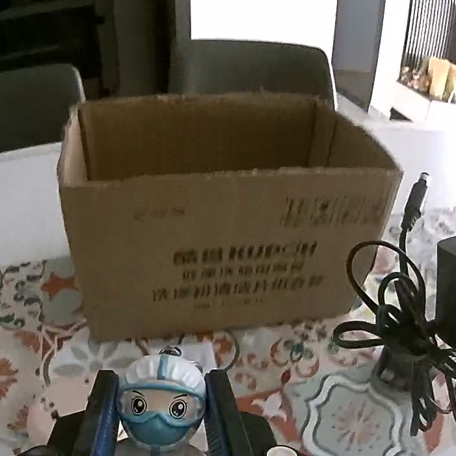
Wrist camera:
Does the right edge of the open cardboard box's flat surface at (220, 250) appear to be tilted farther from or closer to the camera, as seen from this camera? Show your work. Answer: Normal (right, down, forward): (0.22, 0.61, -0.76)
Result: Farther.
